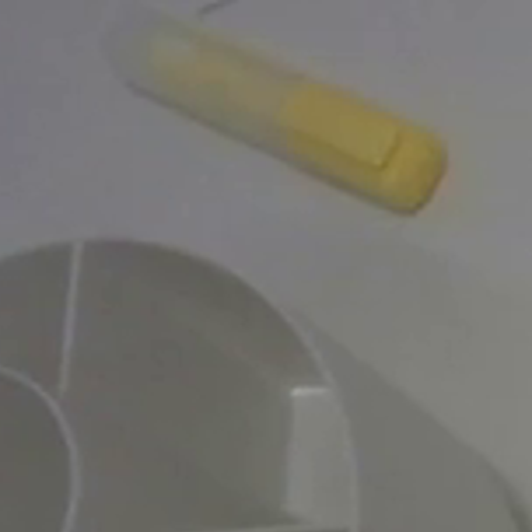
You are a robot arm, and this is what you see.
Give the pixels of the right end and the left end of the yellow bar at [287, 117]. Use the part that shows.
[441, 179] and [110, 44]
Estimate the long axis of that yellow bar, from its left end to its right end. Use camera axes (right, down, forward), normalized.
[0.54, 0.22, -0.81]
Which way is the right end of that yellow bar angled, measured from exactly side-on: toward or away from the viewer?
Toward the viewer
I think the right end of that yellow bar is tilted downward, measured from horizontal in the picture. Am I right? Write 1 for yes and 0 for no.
1
